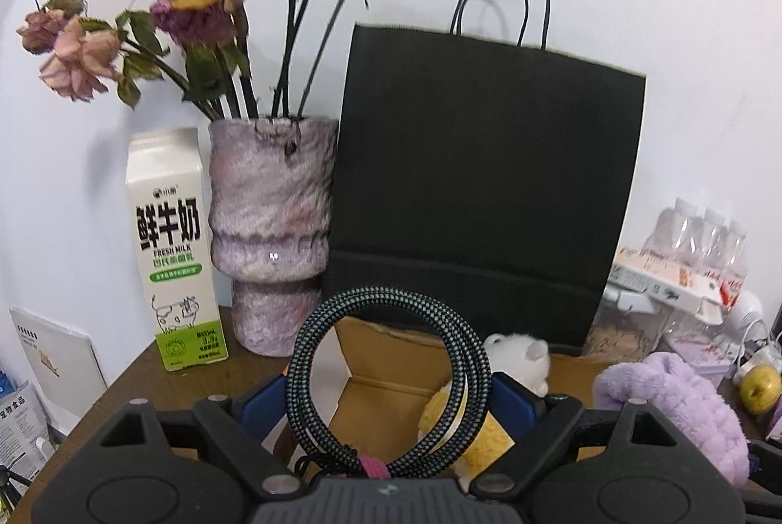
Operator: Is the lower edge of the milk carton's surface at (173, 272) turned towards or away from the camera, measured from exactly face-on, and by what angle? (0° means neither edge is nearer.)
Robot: 21 degrees away.
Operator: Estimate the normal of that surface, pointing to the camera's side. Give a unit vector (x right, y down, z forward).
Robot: [0.53, 0.34, -0.78]
